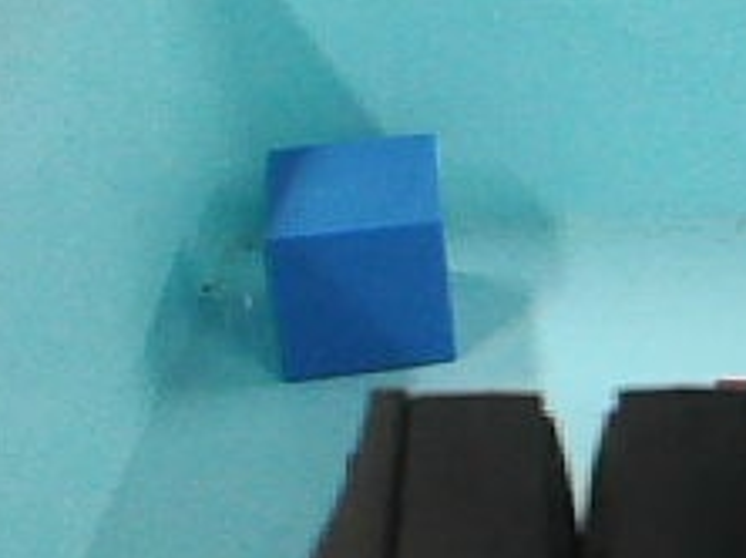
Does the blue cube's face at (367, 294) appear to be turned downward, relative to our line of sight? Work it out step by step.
Normal (right, down, forward): x=0.01, y=0.56, z=-0.83
Result: Yes

